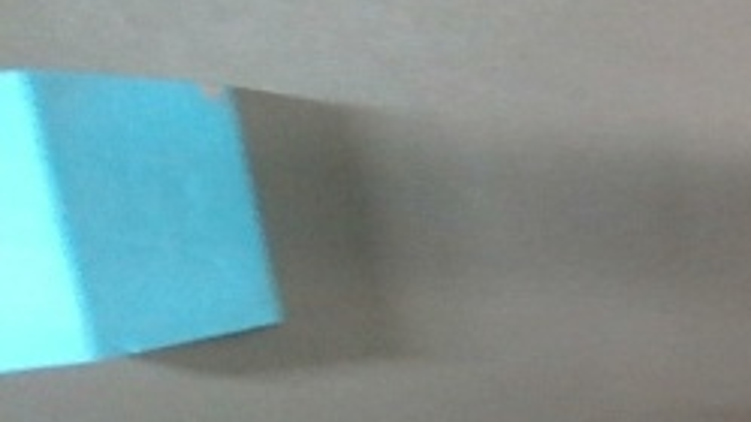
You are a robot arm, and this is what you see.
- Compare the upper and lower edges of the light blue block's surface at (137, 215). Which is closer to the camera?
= the lower edge
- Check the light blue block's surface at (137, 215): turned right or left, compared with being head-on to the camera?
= right
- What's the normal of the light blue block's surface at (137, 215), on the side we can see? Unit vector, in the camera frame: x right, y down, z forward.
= [0.80, -0.14, -0.58]
